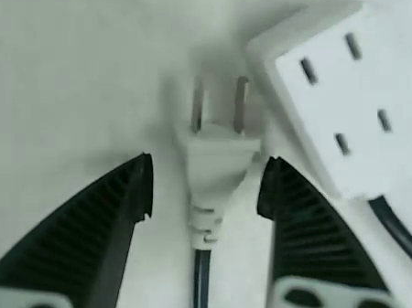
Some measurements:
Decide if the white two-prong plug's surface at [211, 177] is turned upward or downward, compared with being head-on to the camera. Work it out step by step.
Normal (right, down, forward): x=0.10, y=0.39, z=-0.92
Result: Downward.
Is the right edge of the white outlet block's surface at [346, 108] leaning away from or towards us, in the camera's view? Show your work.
Normal (right, down, forward): x=0.17, y=0.33, z=-0.93
Result: Away from us.
